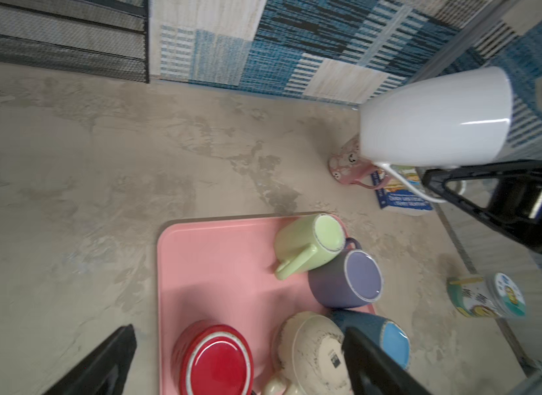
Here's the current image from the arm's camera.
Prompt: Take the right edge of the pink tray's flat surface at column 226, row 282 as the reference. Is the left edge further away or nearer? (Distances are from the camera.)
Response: Nearer.

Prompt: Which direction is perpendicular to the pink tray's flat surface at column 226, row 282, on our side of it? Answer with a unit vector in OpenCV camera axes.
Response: x=0.44, y=-0.42, z=-0.79

